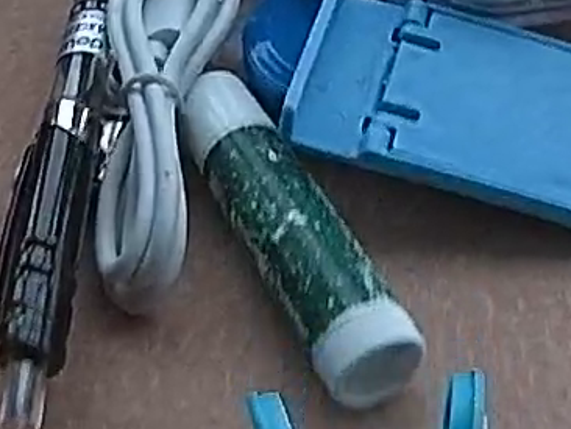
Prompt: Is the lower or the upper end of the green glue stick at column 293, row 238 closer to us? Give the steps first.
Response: Ends: upper column 193, row 79; lower column 394, row 398
Axis, lower to upper (right, down, forward): [-0.41, -0.64, 0.65]
Result: the lower end

